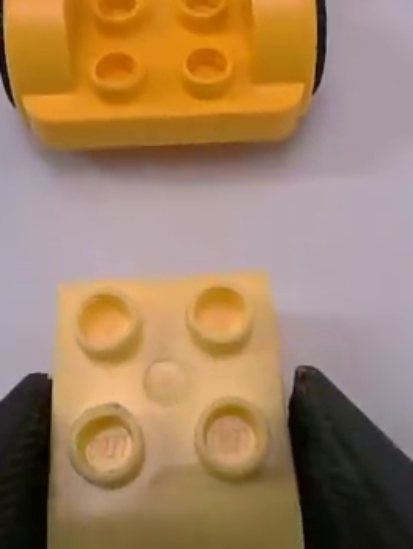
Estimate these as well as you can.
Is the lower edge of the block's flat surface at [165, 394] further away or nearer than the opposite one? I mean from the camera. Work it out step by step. Normal (right, down, forward): x=0.04, y=-0.39, z=-0.92
Result: Nearer
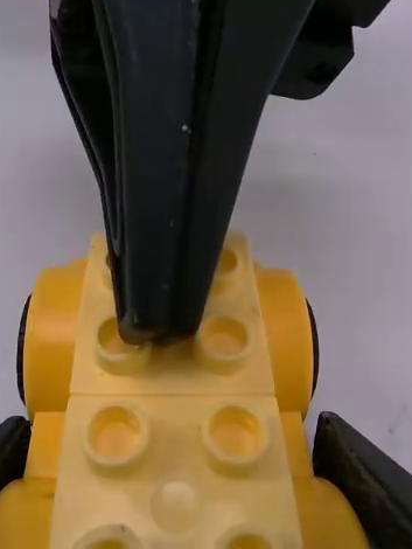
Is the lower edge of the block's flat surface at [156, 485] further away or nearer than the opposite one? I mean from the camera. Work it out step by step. Normal (right, down, forward): x=0.08, y=-0.64, z=-0.76
Result: Nearer
